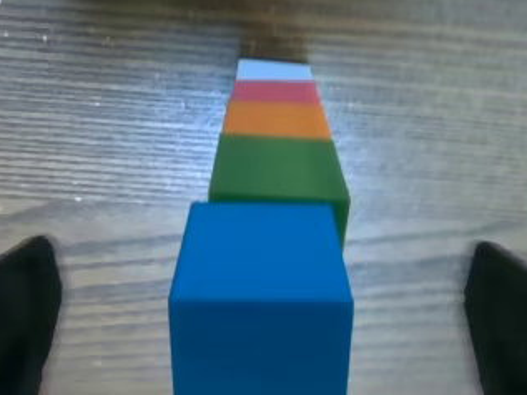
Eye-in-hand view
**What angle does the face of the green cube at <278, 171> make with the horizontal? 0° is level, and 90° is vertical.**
86°.

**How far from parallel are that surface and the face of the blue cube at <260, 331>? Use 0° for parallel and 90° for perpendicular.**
82°.

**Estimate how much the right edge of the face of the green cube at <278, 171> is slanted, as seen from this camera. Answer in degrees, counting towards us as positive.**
-2

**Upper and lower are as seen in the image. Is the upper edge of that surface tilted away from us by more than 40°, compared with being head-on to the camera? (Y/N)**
Y

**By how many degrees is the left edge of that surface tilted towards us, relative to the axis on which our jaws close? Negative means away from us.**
-1

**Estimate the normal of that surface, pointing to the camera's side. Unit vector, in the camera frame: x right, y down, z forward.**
(0.01, -0.84, -0.54)

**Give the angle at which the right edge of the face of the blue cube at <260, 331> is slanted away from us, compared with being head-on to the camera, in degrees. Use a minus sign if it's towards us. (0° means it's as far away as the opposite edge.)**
0

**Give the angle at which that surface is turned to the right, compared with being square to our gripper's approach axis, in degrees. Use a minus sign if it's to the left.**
1

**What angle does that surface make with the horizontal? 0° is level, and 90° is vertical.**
4°.

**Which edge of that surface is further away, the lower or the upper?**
Lower.

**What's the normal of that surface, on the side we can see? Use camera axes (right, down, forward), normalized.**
(0.00, 0.41, -0.91)

